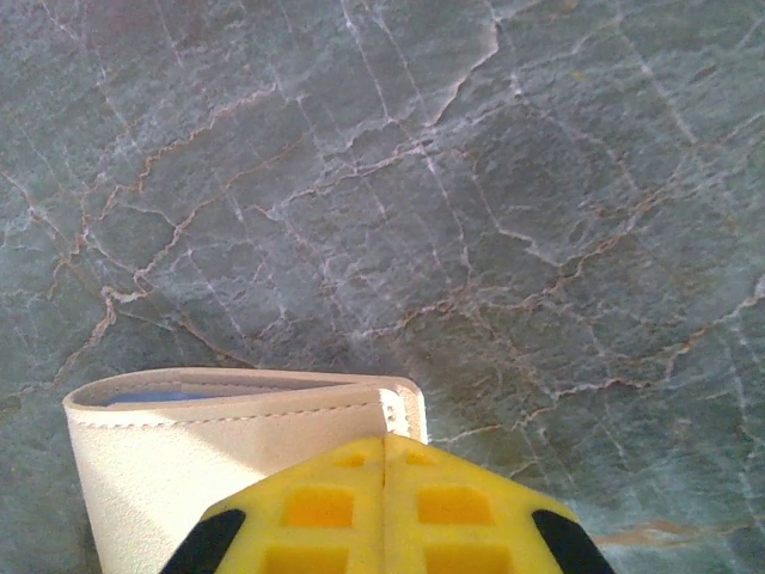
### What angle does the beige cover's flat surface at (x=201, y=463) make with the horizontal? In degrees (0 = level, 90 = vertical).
14°

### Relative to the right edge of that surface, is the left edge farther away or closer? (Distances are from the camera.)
farther away

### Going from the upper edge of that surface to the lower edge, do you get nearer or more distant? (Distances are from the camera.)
more distant

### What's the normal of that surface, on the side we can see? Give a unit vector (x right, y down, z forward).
(-0.08, 0.21, -0.98)

